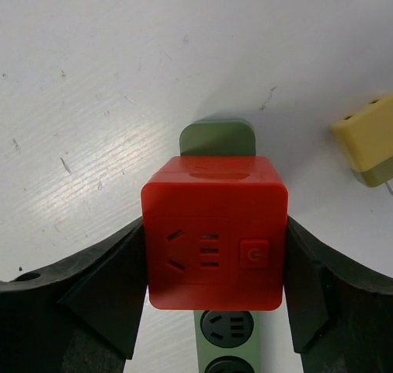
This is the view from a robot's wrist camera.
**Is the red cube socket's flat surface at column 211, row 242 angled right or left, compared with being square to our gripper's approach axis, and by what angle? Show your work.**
Normal (right, down, forward): (-0.11, 0.26, -0.96)
Fingers: (0.07, -0.77, 0.63)
Result: 0°

